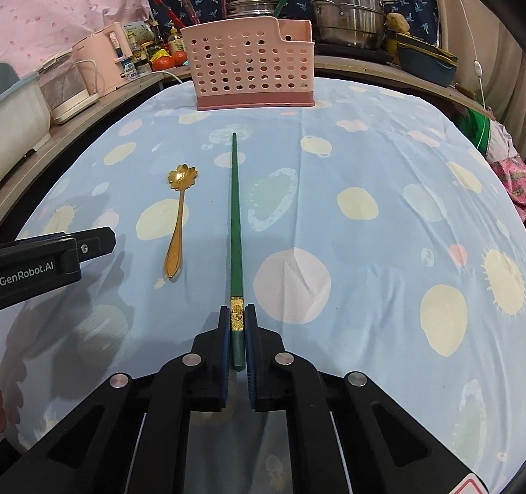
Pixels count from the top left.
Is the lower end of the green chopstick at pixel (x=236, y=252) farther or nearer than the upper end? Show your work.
Ends: lower (x=238, y=371); upper (x=234, y=133)
Axis, upper to lower (right, down, forward): (0.08, 0.78, -0.62)
Result: nearer
